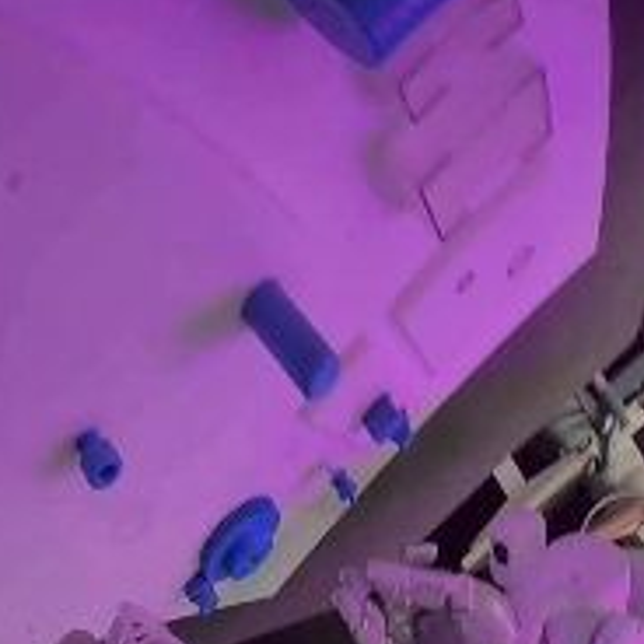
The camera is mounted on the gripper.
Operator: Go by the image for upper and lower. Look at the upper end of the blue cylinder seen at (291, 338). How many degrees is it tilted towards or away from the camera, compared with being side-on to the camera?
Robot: 34 degrees away
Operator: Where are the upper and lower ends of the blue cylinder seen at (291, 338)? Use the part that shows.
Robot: (251, 292) and (330, 384)
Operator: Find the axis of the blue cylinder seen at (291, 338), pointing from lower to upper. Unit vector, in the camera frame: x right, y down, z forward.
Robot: [-0.62, -0.58, 0.53]
